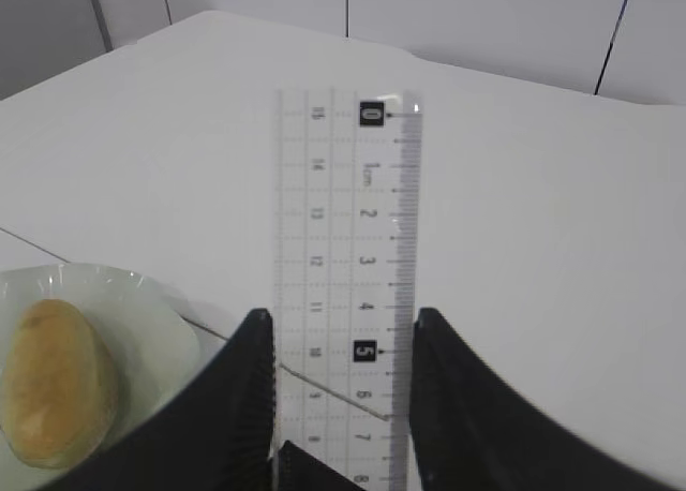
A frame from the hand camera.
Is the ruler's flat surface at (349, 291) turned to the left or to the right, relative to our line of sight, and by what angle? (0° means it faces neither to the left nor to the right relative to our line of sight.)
2 degrees to the left
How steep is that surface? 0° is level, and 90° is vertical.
61 degrees
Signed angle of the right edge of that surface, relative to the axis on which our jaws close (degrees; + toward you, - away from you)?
4
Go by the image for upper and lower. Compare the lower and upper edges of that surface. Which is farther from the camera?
The lower edge
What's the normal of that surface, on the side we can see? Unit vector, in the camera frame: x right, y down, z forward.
(-0.05, 0.24, -0.97)
